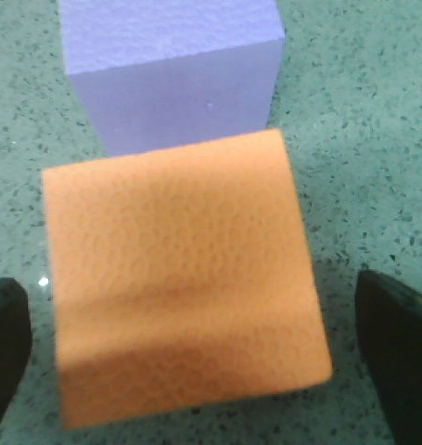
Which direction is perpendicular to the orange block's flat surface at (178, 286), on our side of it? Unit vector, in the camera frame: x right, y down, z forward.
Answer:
(-0.05, -0.32, -0.95)
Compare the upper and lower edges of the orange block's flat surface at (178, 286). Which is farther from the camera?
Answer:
Upper.
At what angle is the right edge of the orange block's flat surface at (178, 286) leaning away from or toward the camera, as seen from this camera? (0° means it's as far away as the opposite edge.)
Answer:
Toward by 7°.
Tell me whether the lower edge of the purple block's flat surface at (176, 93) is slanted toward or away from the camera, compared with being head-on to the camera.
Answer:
Away.
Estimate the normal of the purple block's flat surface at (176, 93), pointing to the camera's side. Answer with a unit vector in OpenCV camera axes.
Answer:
(0.16, 0.94, -0.31)
